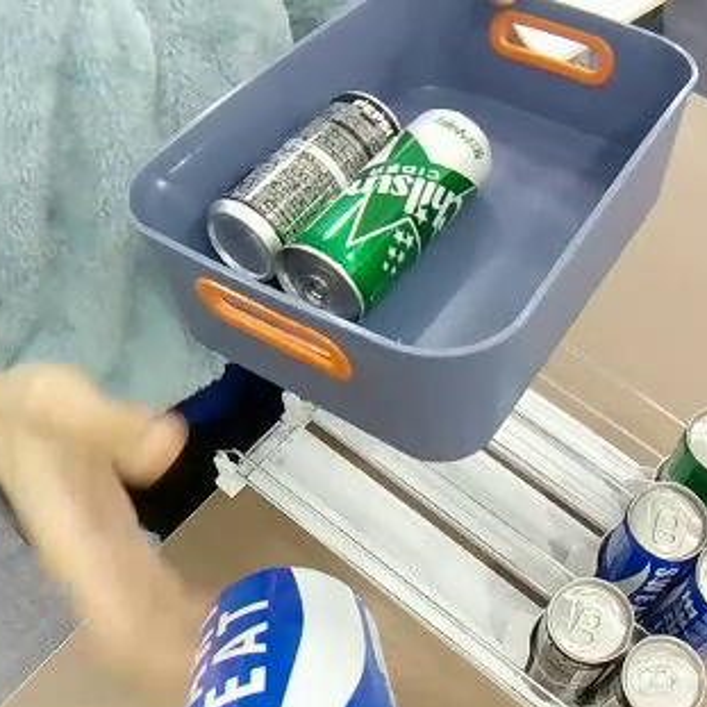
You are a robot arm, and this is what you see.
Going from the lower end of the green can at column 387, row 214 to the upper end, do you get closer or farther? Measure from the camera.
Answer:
Farther
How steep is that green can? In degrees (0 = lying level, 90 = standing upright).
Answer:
3°
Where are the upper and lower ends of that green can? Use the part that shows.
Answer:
column 474, row 124 and column 302, row 305
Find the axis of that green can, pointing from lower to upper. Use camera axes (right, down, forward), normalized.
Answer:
[0.59, -0.70, 0.41]
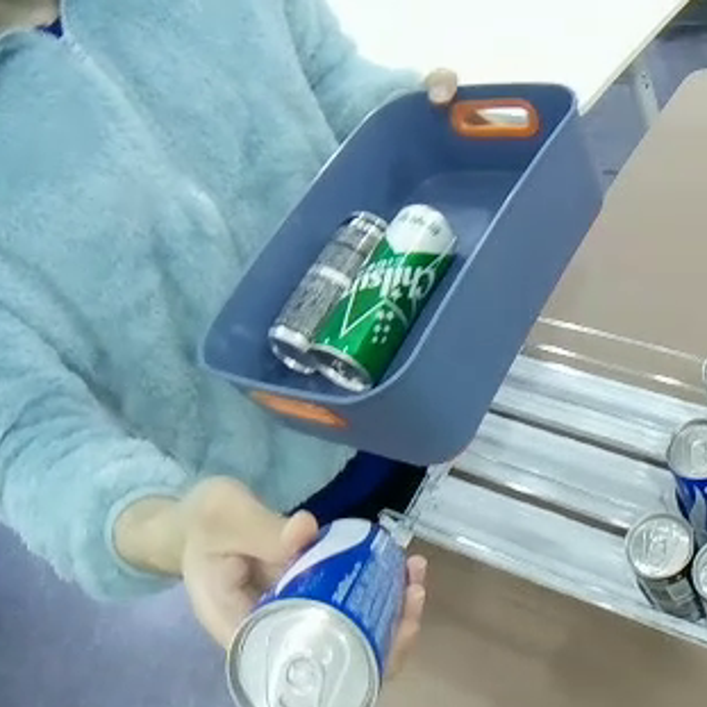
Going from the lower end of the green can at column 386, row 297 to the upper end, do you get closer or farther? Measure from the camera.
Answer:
Farther
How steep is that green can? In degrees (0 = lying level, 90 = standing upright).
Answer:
1°
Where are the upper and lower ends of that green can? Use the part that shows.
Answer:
column 439, row 212 and column 336, row 383
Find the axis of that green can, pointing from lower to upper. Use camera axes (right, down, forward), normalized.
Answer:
[0.46, -0.81, 0.35]
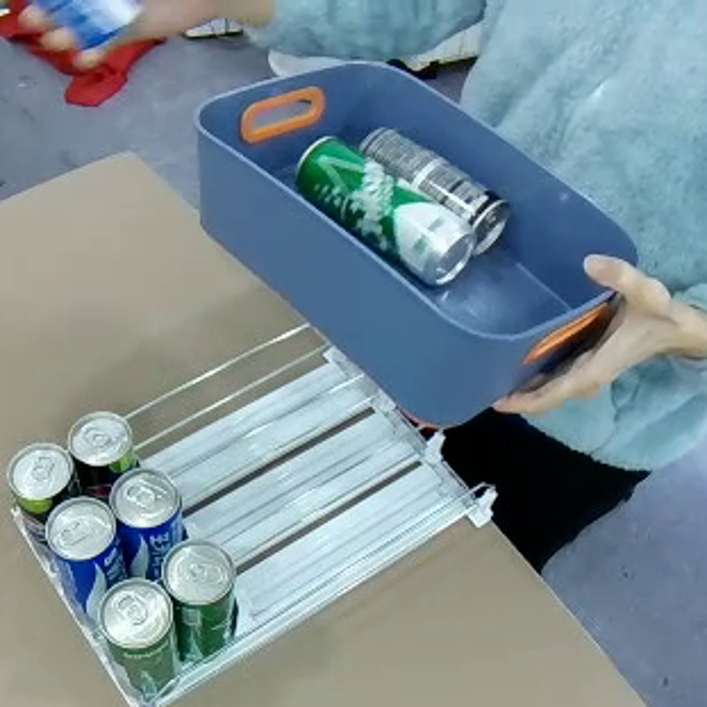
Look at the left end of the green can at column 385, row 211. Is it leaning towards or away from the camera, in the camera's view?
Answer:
Away from the camera
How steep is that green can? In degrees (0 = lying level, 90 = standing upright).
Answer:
0°
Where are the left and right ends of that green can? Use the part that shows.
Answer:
column 302, row 157 and column 465, row 267
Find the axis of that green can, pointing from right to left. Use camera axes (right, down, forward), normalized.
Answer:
[-0.73, -0.59, 0.35]
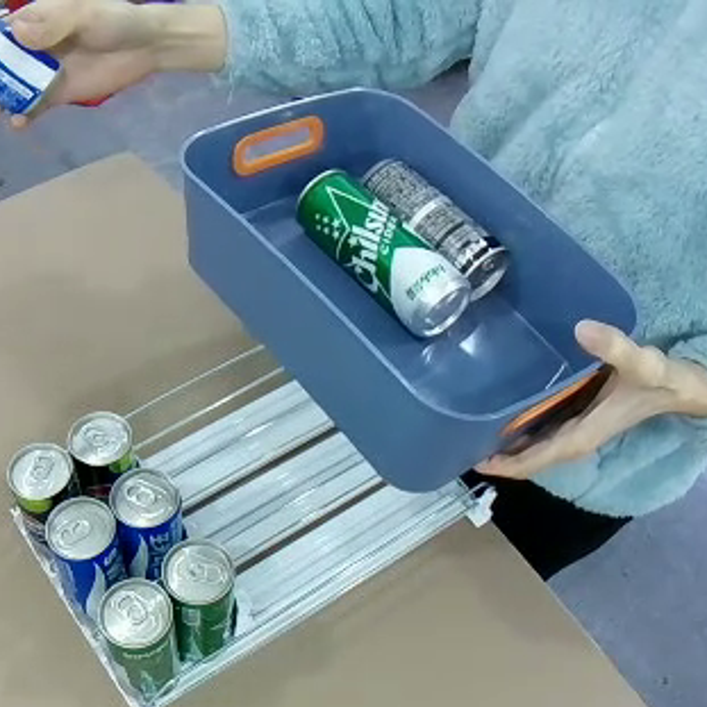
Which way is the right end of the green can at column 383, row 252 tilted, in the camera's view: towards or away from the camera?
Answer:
Towards the camera
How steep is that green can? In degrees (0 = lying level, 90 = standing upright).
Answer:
1°
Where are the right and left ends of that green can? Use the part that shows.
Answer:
column 458, row 319 and column 306, row 188
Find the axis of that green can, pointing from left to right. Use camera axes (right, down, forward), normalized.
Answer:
[0.65, 0.64, -0.40]
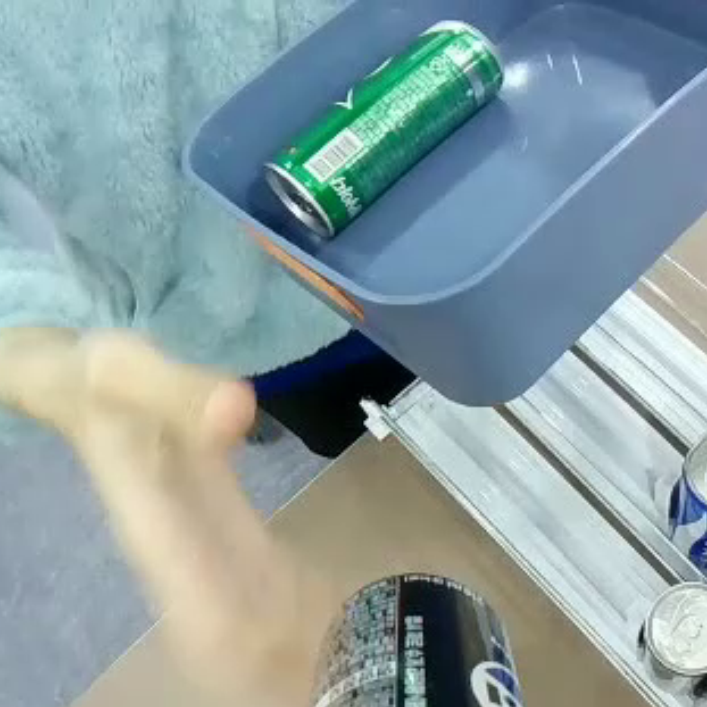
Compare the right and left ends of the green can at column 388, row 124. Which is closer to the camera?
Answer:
The left end
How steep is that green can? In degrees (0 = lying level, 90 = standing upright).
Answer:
3°
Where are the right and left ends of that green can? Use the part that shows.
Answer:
column 489, row 41 and column 291, row 212
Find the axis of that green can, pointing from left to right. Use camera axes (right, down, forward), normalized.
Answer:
[0.70, -0.70, 0.09]
